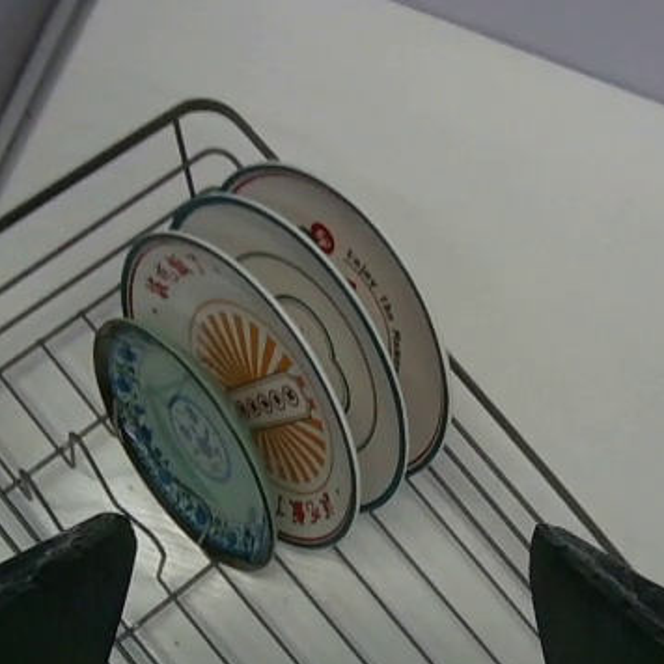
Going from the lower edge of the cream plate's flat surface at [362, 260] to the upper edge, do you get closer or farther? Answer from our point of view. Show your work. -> Normal (right, down, forward): (-0.61, 0.27, -0.75)
Result: Closer
